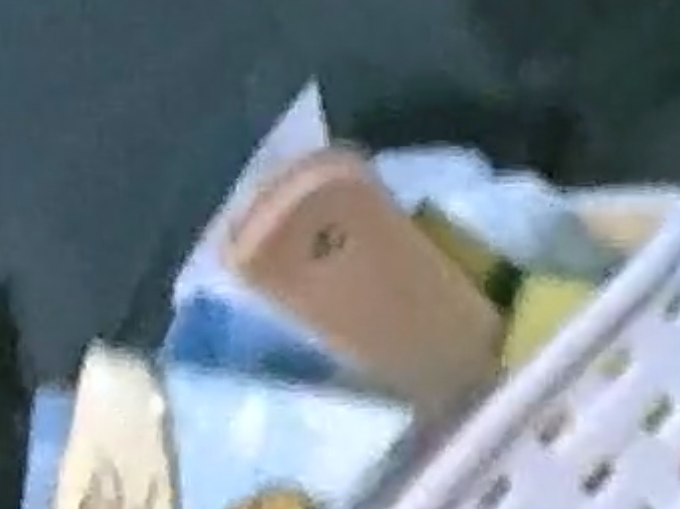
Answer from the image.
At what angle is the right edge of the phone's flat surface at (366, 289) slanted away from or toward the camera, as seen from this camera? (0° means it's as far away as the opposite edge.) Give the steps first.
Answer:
Normal (right, down, forward): (0.05, 0.28, -0.96)
Result: 4 deg away
